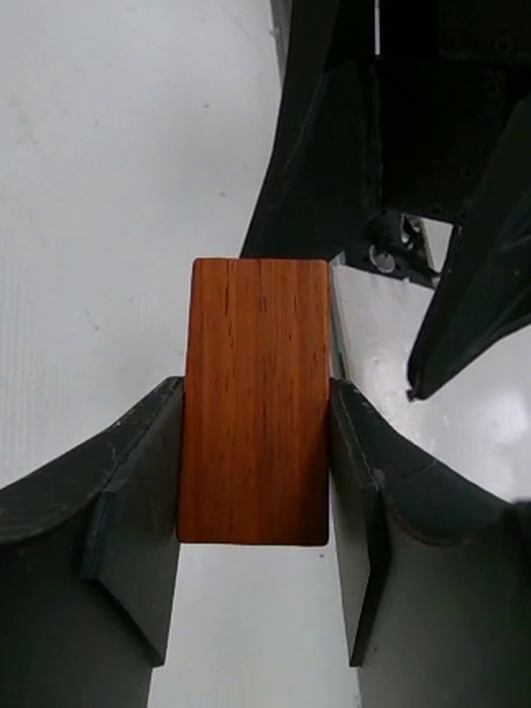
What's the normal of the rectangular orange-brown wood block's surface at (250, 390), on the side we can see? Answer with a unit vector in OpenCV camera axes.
[-0.06, -0.28, -0.96]
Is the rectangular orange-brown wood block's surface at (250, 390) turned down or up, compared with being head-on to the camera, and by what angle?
Up by 13 deg.
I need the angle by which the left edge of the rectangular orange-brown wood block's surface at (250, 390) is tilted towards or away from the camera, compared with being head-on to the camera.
Away from the camera by 5 deg.
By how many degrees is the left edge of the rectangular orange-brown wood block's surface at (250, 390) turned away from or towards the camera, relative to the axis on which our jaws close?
Away from the camera by 2 deg.
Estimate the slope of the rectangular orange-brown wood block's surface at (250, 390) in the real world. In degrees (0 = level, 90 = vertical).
38 deg.
